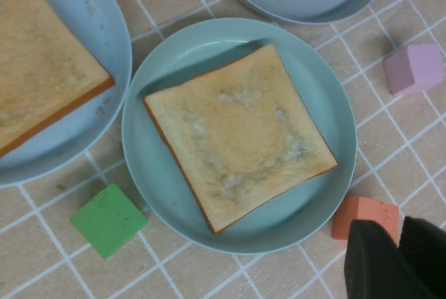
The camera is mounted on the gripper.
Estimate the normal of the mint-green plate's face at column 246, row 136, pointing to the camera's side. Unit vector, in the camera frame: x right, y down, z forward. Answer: [0.20, -0.21, -0.96]
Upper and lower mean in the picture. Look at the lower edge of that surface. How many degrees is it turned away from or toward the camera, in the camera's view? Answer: Toward by 14°
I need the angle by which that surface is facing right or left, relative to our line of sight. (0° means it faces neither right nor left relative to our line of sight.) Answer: Right by 15°
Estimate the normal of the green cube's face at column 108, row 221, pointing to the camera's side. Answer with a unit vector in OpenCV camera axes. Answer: [0.22, -0.20, -0.96]
